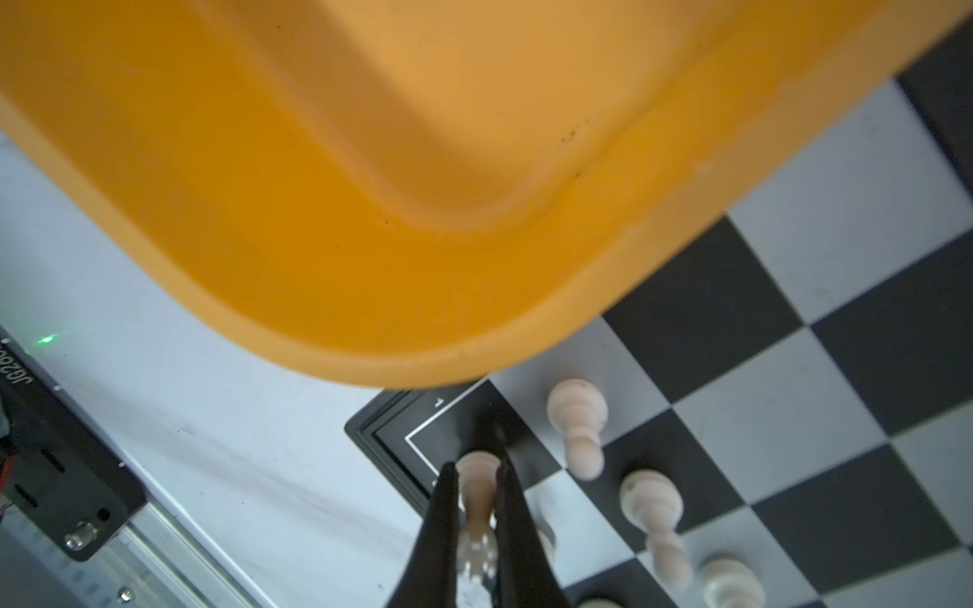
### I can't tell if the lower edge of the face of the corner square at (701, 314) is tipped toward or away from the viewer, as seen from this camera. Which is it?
away from the viewer

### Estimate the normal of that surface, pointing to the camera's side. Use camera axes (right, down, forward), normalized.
x=-0.15, y=0.30, z=-0.94

